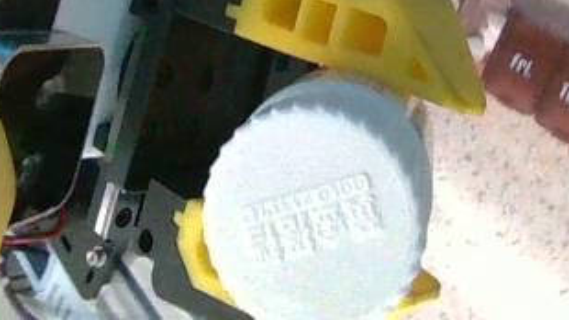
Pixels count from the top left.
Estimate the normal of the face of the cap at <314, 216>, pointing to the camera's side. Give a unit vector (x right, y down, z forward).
x=-0.25, y=0.27, z=-0.93
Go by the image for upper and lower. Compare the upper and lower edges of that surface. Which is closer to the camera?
upper
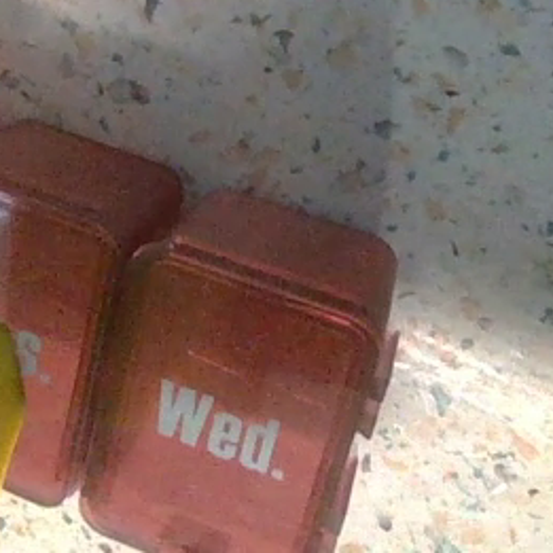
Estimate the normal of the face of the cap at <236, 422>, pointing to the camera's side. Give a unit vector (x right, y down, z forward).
x=-0.27, y=0.41, z=-0.87
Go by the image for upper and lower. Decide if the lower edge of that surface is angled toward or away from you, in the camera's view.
away
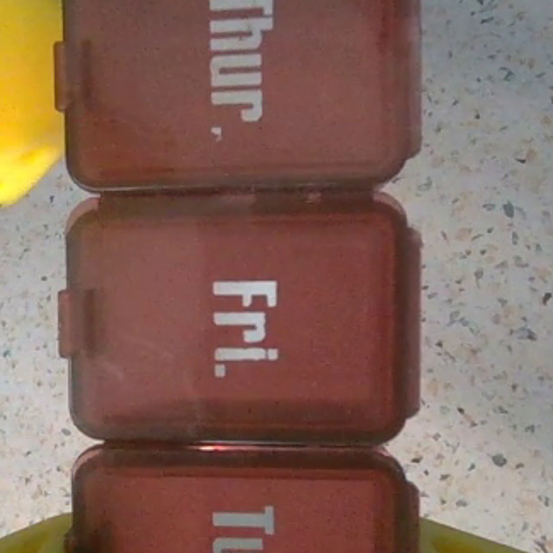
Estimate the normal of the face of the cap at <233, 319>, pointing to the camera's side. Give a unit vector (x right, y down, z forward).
x=-0.09, y=-0.01, z=-1.00
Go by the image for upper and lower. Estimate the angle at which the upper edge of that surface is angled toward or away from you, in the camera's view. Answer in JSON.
{"direction": "toward", "degrees": 3}
